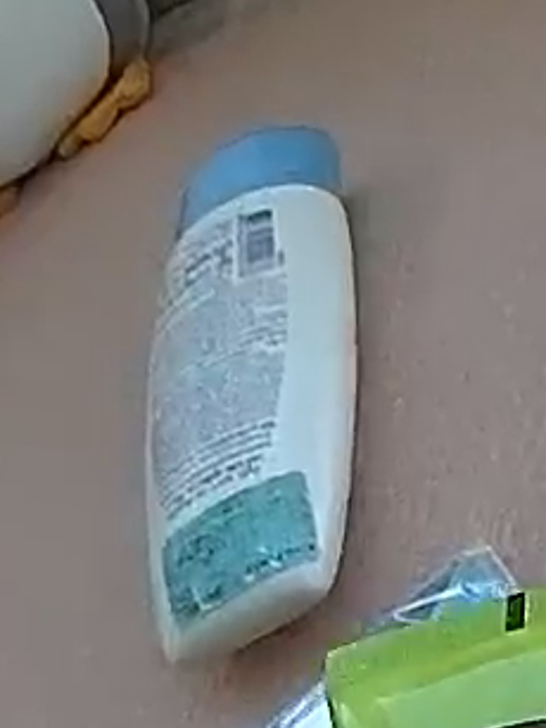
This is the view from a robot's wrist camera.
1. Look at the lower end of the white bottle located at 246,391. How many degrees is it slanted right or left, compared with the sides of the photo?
1° left.
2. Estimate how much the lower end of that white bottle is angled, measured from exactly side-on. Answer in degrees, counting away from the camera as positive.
-46
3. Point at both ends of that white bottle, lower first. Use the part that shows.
244,658 and 257,126
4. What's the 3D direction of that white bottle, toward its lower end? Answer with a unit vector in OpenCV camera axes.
x=0.01, y=0.70, z=-0.71
